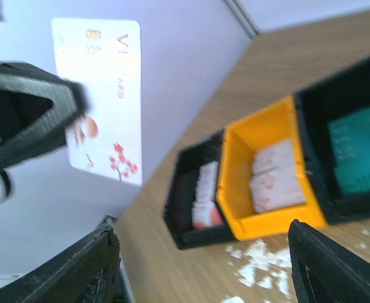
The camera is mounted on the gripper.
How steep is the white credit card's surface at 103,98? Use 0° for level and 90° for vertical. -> 59 deg.
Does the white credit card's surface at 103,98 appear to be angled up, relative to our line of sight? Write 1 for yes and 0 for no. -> 0
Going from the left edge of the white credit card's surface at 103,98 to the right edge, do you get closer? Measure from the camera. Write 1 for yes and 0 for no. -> 1
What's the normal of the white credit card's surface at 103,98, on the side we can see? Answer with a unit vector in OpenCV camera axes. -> [-0.38, 0.31, -0.87]
